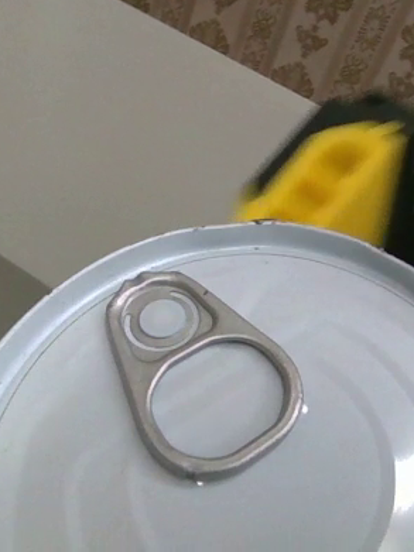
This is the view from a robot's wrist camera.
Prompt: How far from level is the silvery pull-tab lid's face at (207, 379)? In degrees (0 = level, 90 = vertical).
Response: 16 degrees

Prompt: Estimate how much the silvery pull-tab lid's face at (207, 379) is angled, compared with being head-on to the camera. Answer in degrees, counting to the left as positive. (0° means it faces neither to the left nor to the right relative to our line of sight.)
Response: 1

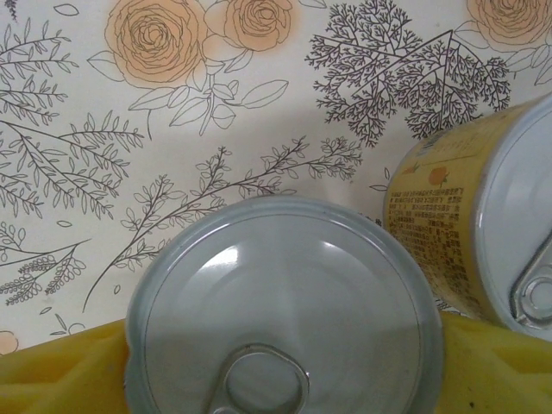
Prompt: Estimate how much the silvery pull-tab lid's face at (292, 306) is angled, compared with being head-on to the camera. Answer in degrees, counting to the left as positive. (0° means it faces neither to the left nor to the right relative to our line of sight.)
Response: -3

